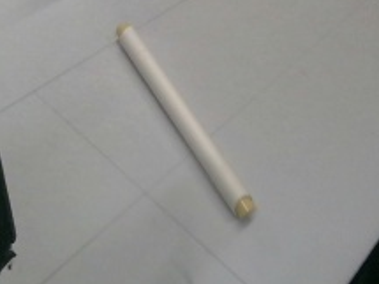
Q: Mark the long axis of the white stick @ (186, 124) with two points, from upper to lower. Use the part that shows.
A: (119, 26) and (248, 215)
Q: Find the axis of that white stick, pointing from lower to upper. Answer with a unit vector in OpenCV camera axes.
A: [-0.50, -0.73, 0.46]
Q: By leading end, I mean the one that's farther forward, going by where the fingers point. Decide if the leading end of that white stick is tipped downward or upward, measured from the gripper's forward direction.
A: up
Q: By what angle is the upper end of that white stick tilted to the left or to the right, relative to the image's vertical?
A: left by 34 degrees
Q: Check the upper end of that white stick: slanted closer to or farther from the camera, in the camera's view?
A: farther
